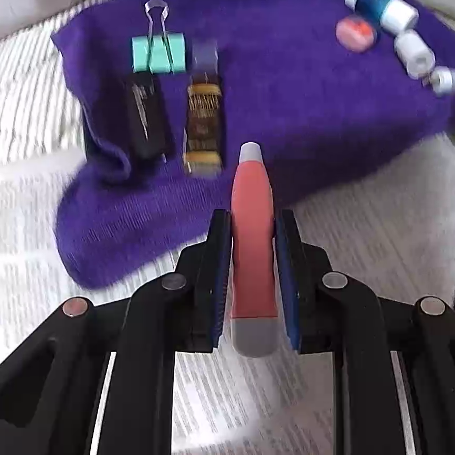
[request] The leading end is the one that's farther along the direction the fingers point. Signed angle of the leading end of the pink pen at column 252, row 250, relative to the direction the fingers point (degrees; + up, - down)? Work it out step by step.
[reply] Ends: upper column 251, row 142; lower column 254, row 357
Axis, lower to upper (right, down, forward): (0.02, -0.96, 0.26)
Fingers: (0.06, -0.52, 0.85)
Result: 43
